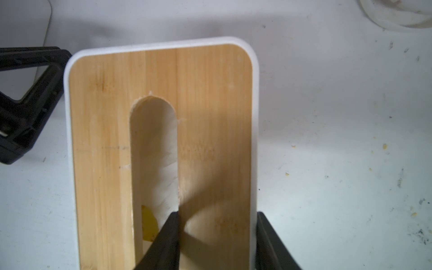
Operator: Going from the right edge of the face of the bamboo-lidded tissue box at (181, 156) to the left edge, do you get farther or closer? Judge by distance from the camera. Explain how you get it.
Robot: Normal (right, down, forward): x=-0.19, y=0.05, z=-0.98
Result: Farther
